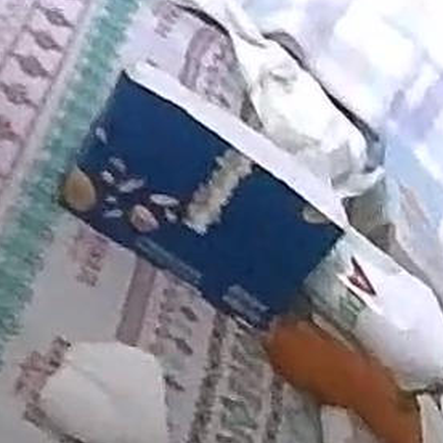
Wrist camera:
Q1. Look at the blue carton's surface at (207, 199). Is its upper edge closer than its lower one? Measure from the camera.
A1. Yes

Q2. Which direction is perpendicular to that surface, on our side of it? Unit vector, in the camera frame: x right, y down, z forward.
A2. x=0.00, y=0.55, z=-0.84

